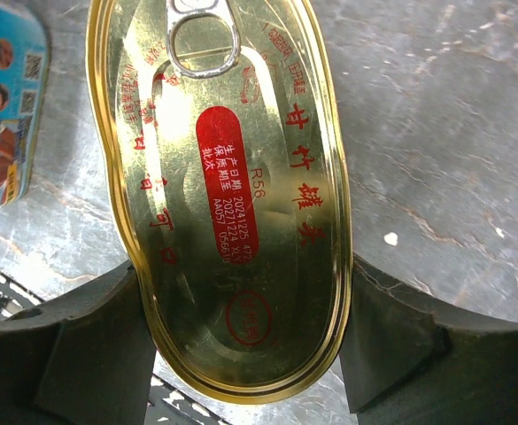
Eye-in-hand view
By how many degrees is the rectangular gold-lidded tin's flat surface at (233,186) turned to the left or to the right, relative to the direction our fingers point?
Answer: 4 degrees to the left.
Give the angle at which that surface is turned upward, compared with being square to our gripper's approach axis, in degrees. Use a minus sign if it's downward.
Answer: 40
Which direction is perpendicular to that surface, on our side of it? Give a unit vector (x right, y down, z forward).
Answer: (-0.03, 0.18, -0.98)
